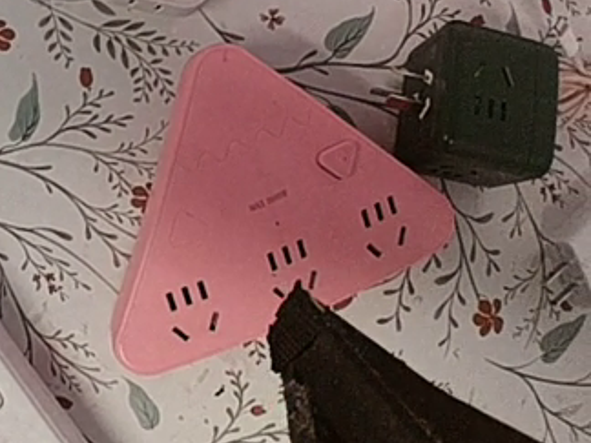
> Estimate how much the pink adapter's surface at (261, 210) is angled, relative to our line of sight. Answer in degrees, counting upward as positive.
-9
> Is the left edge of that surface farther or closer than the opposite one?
closer
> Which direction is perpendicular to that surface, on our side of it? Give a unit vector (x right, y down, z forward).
(0.30, 0.16, -0.94)
